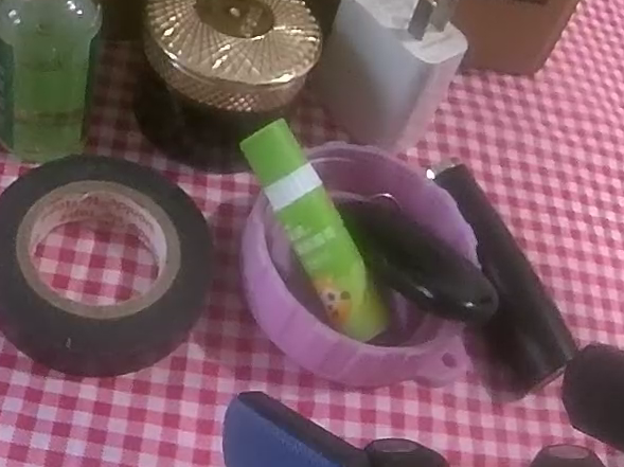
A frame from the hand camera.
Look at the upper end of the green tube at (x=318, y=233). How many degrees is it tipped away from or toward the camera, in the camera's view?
5° toward
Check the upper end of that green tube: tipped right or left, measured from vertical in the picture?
left
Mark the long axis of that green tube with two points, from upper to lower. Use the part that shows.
(x=259, y=128) and (x=372, y=339)
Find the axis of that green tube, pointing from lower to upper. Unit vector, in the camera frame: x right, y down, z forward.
x=-0.49, y=-0.87, z=-0.09
